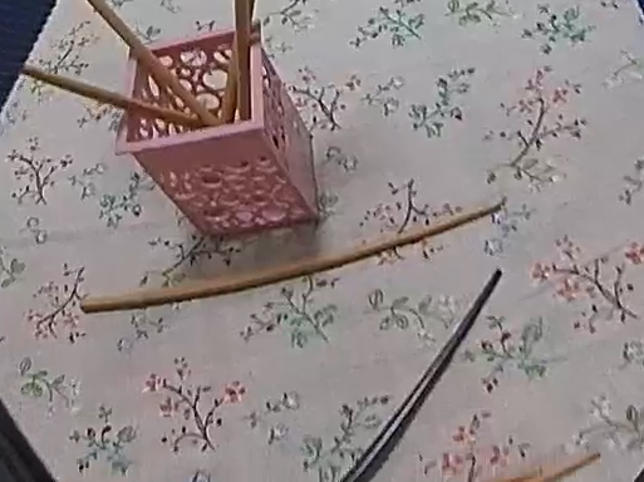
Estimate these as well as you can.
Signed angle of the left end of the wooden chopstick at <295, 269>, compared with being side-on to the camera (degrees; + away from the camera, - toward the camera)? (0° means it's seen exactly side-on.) 13
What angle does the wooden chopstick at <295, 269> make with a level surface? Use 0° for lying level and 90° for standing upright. 1 degree
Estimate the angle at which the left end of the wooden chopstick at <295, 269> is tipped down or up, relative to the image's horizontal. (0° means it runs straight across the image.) down by 14 degrees
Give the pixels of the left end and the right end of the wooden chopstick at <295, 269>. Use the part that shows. <81, 307> and <503, 204>
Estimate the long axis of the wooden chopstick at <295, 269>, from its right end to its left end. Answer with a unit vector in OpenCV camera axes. (-0.94, 0.29, 0.17)
